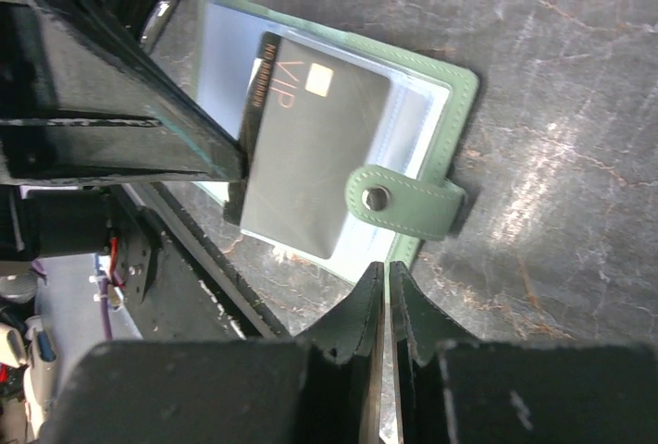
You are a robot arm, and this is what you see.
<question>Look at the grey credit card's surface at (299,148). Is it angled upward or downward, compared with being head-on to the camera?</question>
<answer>down</answer>
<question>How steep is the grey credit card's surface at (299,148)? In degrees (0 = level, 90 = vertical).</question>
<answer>43°</answer>
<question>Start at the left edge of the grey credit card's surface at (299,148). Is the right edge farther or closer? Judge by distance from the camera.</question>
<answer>closer</answer>
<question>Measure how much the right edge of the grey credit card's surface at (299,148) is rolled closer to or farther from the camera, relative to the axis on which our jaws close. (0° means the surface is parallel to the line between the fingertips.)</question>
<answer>farther by 2°</answer>
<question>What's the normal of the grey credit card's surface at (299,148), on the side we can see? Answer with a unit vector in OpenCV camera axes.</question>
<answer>(-0.11, 0.35, -0.93)</answer>
